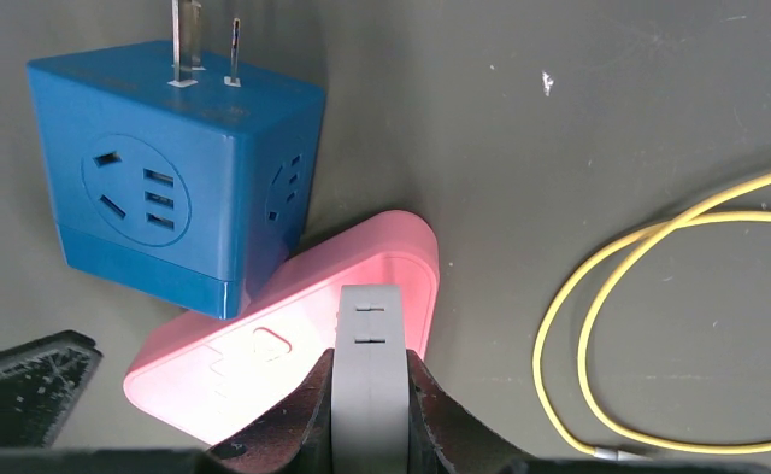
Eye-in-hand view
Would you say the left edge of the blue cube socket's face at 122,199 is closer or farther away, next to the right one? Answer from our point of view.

farther away

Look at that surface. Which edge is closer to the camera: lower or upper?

the upper edge

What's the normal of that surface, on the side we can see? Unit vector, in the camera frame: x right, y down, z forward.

[-0.20, 0.43, -0.88]

